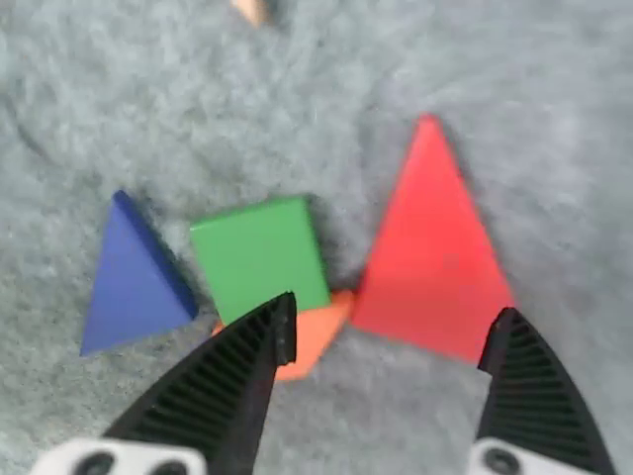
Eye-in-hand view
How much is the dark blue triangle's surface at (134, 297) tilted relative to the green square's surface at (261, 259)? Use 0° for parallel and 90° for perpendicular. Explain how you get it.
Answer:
Normal (right, down, forward): [-0.07, 0.45, -0.89]
Other normal: [-0.04, 0.45, -0.89]
Result: 1°
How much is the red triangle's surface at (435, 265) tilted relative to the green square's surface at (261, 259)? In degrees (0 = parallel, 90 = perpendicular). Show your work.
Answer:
Normal (right, down, forward): [-0.04, 0.45, -0.89]
Other normal: [-0.04, 0.45, -0.89]
Result: 0°
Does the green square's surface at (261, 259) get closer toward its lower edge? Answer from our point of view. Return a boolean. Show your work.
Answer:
Normal (right, down, forward): [-0.04, 0.45, -0.89]
Result: false
